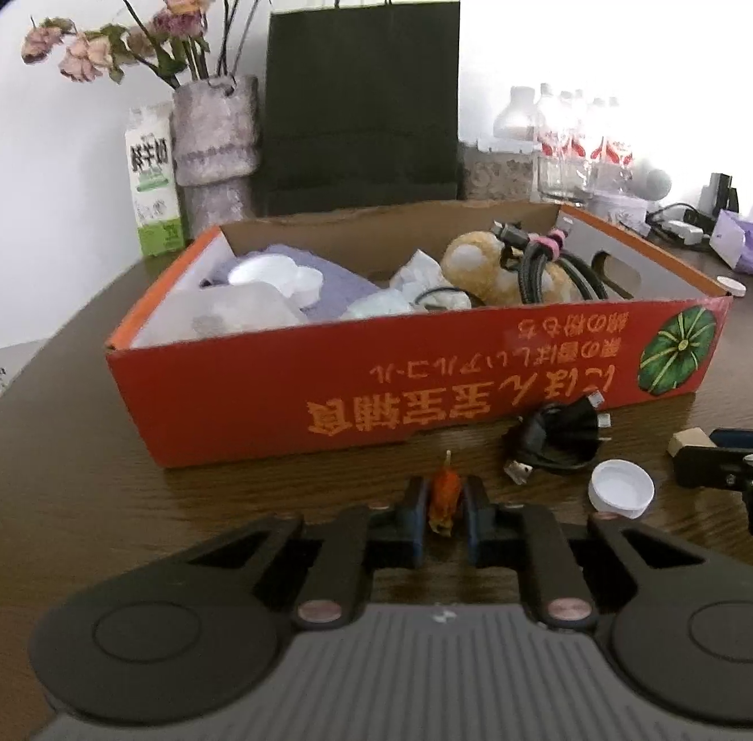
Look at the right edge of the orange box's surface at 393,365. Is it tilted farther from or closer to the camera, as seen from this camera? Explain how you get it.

Normal (right, down, forward): [0.11, 0.58, -0.81]
Result: Farther from the camera.

